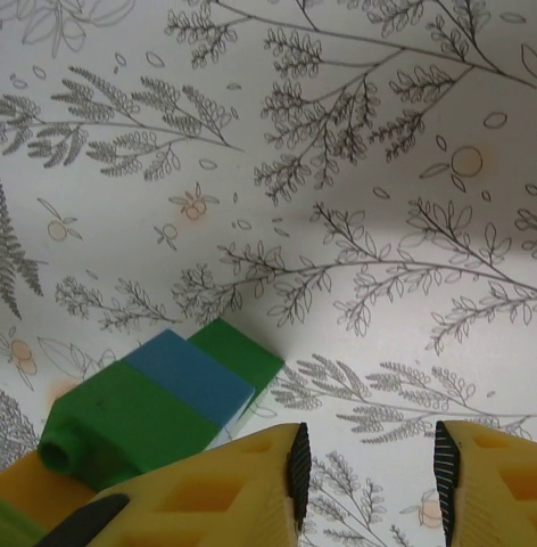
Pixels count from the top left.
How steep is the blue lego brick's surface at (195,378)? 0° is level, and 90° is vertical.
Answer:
79°.
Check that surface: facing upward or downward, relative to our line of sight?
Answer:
Upward.
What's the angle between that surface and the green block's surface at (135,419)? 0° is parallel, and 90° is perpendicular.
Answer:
3°.
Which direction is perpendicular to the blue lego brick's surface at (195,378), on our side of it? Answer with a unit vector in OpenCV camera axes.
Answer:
x=0.27, y=-0.74, z=-0.61
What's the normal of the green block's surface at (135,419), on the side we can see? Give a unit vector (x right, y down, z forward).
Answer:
x=0.23, y=-0.74, z=-0.63
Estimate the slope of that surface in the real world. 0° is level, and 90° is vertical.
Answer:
77°.
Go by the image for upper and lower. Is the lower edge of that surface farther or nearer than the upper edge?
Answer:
Nearer.
